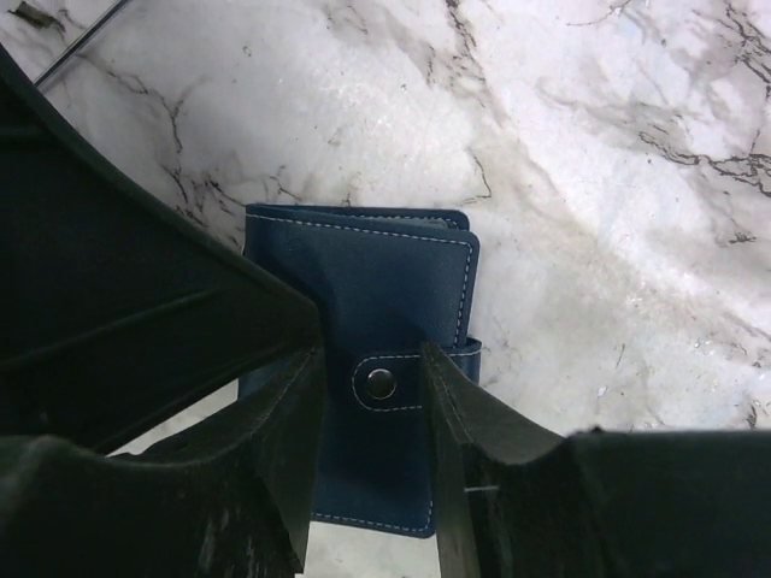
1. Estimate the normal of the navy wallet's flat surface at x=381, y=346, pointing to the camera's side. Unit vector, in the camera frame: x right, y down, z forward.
(-0.04, 0.10, -0.99)
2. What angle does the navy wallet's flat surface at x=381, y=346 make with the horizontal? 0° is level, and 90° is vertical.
5 deg
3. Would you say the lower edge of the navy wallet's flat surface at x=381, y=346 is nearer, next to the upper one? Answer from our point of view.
No
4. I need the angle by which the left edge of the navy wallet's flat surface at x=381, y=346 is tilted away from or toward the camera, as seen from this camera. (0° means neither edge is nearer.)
Away from the camera by 3 deg
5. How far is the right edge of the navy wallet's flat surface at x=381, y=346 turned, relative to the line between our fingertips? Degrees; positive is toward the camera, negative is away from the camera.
1
